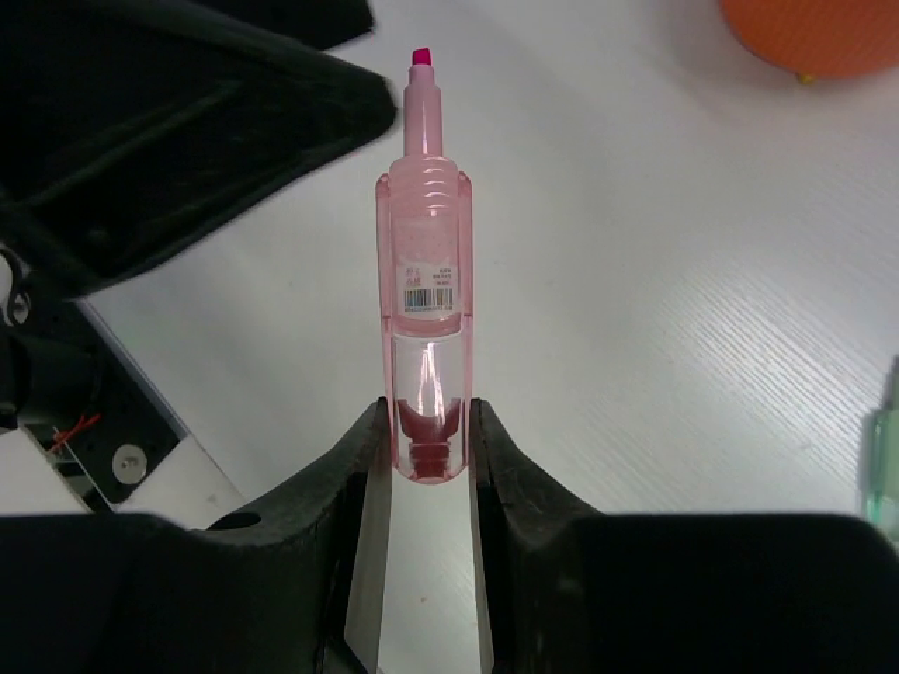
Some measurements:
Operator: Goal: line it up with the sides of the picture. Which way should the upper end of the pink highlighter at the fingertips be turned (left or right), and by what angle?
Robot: turn it right by 1 degree
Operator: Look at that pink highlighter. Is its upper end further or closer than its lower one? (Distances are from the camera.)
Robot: further
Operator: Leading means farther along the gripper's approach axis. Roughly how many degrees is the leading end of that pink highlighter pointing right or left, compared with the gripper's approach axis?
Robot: left by 1 degree
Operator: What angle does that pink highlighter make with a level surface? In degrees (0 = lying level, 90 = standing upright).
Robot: 2 degrees
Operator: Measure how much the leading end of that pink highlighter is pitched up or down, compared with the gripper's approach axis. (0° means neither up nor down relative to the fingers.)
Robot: up by 35 degrees
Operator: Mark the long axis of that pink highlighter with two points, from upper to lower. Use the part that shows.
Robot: x=420, y=49 and x=431, y=483
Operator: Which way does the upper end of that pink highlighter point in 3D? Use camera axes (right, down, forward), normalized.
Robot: (-0.03, -1.00, 0.09)
